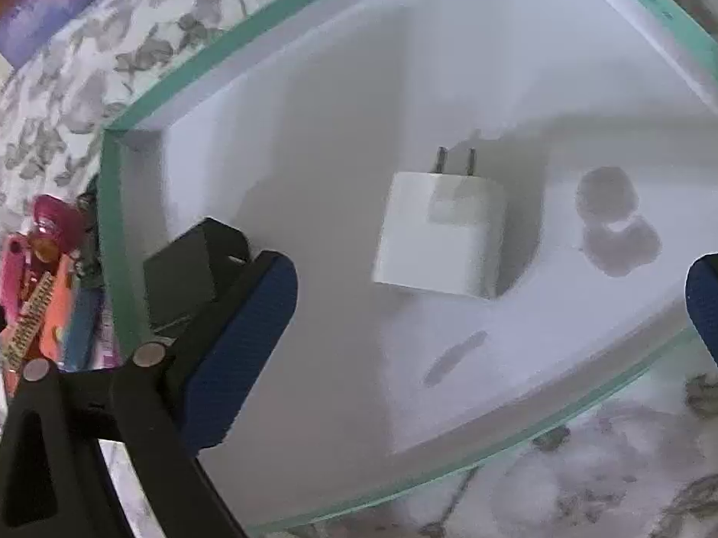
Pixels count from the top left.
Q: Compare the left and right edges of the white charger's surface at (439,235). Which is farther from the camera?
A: left
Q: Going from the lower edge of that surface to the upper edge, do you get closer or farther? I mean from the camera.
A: farther
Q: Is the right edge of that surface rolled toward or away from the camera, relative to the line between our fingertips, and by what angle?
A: toward by 9°
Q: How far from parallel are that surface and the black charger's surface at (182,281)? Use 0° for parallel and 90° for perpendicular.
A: 7°
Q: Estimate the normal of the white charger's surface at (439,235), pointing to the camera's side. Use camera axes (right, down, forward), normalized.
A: [-0.40, -0.19, -0.90]
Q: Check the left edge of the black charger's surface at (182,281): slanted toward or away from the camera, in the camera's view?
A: away
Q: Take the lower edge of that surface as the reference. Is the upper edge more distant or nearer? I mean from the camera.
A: more distant
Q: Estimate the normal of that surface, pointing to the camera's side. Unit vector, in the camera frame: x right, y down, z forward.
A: [-0.51, -0.14, -0.85]
